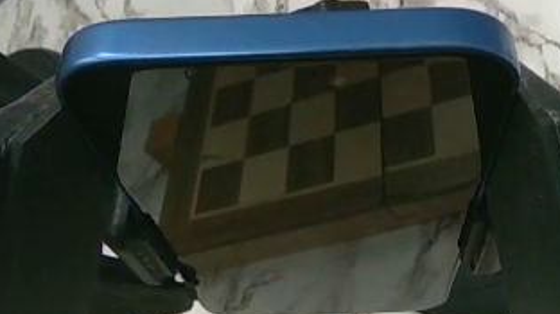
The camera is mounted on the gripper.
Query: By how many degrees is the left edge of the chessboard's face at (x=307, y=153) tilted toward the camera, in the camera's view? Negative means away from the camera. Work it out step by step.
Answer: Normal (right, down, forward): x=-0.03, y=0.89, z=-0.45
Result: 0
